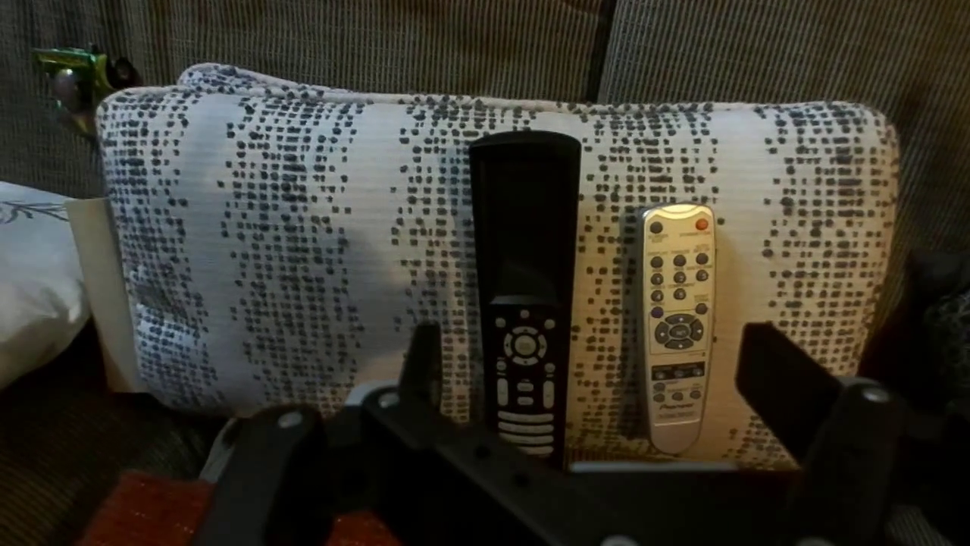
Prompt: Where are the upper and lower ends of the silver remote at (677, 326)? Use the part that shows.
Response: (679, 203) and (674, 454)

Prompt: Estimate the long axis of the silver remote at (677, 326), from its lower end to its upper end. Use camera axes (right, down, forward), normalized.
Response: x=-0.06, y=-0.97, z=-0.22

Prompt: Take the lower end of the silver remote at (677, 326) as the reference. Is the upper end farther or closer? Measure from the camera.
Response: closer

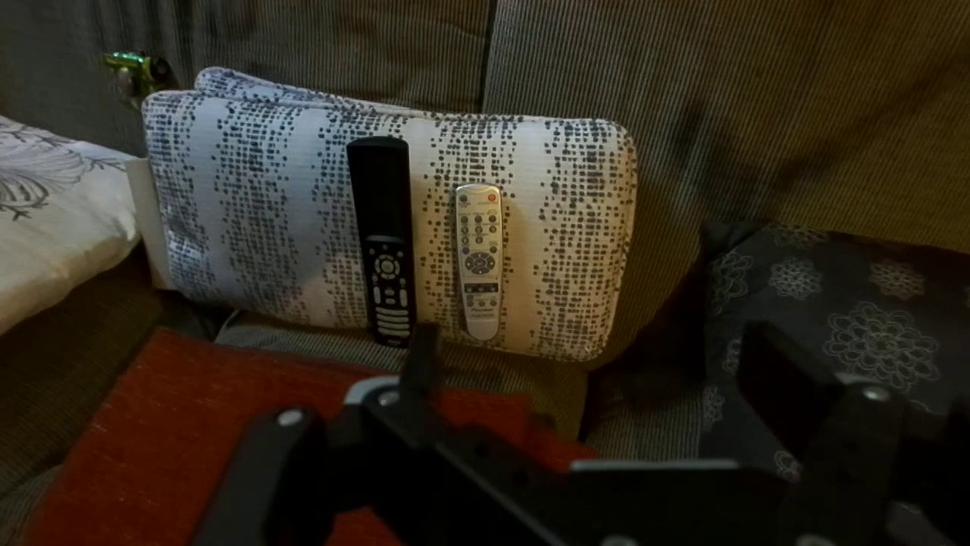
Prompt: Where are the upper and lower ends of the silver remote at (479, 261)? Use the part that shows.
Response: (478, 183) and (481, 339)

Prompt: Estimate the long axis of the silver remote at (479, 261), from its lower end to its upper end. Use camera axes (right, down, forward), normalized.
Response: x=-0.01, y=-0.95, z=-0.31

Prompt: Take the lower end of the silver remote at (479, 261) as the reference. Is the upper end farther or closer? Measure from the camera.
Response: closer

